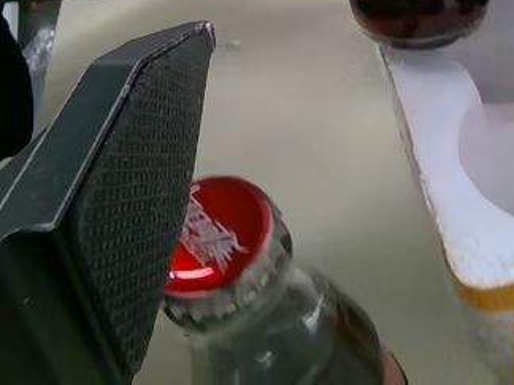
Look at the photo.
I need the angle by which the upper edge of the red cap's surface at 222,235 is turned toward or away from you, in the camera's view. away from me by 32°
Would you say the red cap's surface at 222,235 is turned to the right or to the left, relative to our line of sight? to the left
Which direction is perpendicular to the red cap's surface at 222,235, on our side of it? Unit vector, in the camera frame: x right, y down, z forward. [-0.17, -0.57, -0.81]
